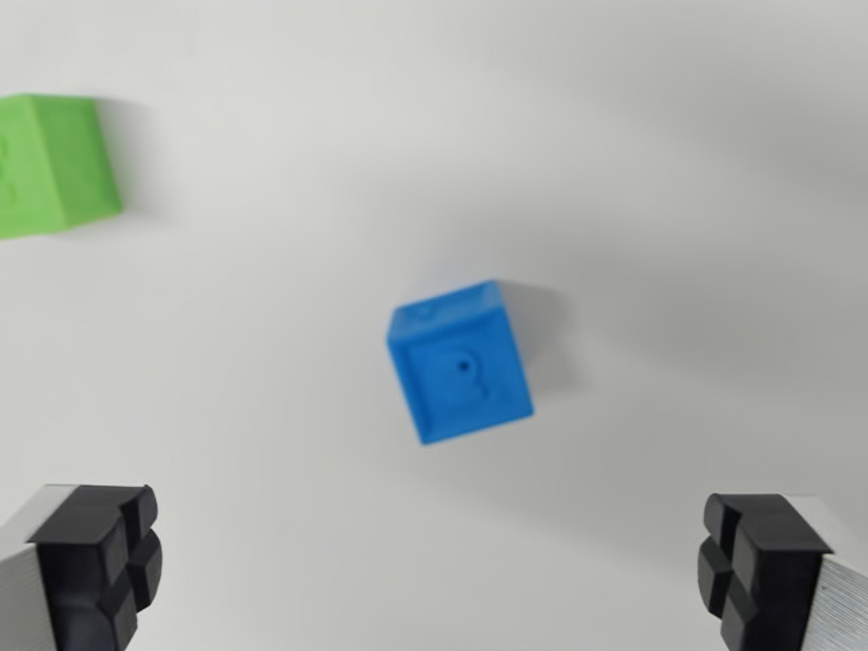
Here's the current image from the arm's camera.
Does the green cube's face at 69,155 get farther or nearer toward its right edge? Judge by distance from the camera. farther
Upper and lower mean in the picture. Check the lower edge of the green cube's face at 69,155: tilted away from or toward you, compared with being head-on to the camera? toward
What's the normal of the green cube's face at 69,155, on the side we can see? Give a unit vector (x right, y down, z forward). [0.99, -0.14, -0.06]
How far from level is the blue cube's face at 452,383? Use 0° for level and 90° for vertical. 4°
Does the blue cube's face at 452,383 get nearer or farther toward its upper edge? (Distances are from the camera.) nearer
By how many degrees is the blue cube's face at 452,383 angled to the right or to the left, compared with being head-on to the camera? 2° left
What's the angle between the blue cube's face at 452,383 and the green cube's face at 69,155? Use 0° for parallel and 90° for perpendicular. 89°
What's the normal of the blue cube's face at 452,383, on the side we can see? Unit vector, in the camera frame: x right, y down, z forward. [-0.05, 0.20, -0.98]
